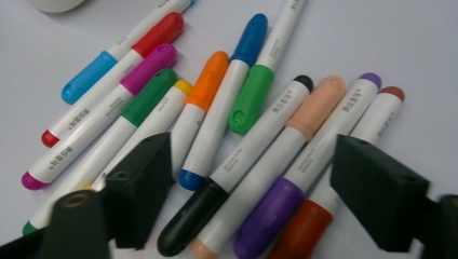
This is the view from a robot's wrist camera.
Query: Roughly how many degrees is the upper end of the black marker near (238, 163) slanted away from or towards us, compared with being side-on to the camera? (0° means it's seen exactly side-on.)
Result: 7° away from us.
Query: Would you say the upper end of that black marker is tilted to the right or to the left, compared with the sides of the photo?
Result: To the right.
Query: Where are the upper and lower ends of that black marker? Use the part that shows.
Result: (308, 77) and (162, 255)
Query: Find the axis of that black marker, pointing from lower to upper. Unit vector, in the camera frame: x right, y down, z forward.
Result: [0.64, -0.75, 0.18]
